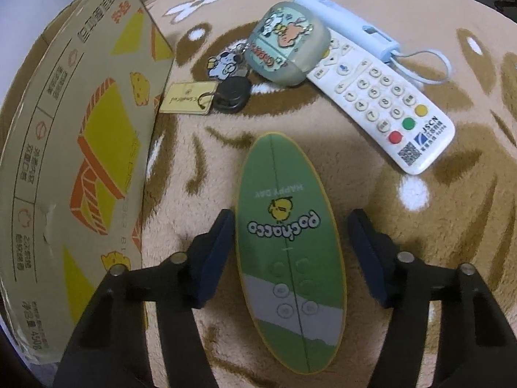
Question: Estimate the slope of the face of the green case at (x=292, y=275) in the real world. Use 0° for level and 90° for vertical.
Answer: 2°

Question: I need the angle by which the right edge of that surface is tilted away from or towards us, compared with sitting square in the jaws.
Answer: 5° towards us

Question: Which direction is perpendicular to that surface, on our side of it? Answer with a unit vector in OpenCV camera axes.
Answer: x=-0.23, y=-0.20, z=-0.95

